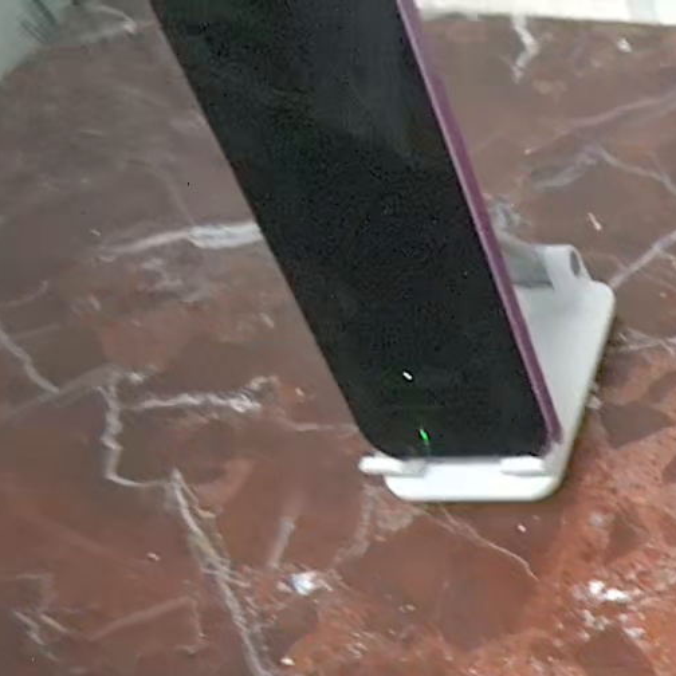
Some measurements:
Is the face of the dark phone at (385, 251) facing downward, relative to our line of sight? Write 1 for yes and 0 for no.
1

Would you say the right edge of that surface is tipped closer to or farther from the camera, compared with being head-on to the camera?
Closer.

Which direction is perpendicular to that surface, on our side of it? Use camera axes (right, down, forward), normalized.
[-0.50, 0.41, -0.76]

